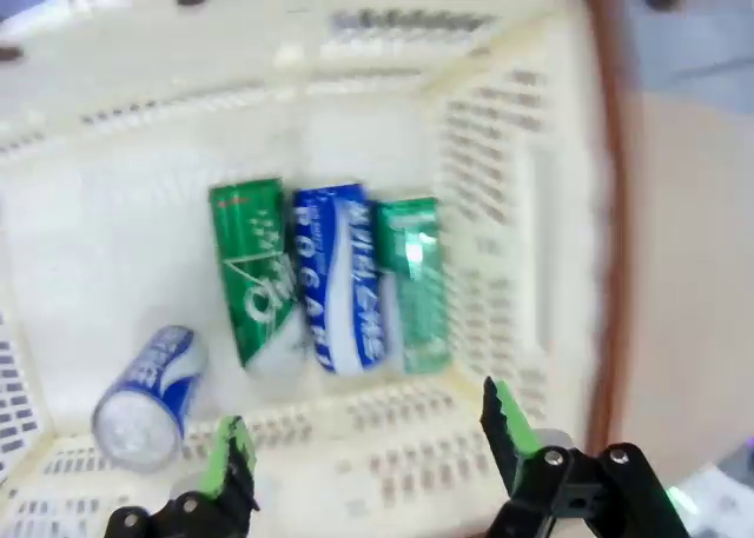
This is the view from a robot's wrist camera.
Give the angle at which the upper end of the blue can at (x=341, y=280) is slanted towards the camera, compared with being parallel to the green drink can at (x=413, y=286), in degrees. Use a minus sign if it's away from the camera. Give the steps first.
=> Ends: upper (x=326, y=185); lower (x=357, y=374)
Axis, lower to upper (right, down, forward): (-0.13, -0.97, -0.20)
Other ends: upper (x=404, y=198); lower (x=422, y=373)
Other axis, lower to upper: (-0.13, -0.95, -0.28)
Result: -5
